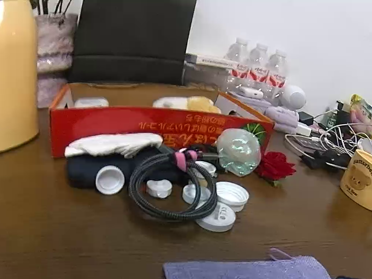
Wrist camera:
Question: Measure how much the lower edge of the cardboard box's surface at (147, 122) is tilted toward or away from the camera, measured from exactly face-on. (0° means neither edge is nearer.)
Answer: 20 degrees away from the camera

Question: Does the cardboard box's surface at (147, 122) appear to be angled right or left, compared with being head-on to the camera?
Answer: right

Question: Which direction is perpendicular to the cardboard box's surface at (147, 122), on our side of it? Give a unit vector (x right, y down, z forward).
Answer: (0.28, 0.40, -0.87)

